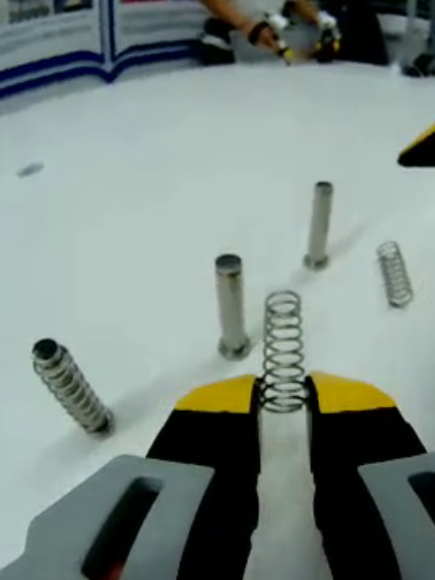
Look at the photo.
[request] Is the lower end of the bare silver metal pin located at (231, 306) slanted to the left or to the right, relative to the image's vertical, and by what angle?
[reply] Right by 5°.
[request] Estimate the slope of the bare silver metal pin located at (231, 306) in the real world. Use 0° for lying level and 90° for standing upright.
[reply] 89°.
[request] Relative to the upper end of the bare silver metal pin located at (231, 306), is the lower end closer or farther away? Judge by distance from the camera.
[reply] Farther away.
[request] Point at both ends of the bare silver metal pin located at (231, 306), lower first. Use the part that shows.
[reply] (236, 359) and (227, 254)
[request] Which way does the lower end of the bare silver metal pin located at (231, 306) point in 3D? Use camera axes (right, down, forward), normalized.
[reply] [0.07, 0.72, 0.69]
